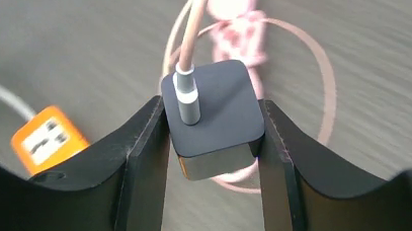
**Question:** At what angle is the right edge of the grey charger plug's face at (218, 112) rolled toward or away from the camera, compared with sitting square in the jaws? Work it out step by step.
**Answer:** Normal (right, down, forward): (0.02, -0.47, -0.88)
Line between the fingertips: (1.00, 0.01, -0.04)
Result: Away by 2°.

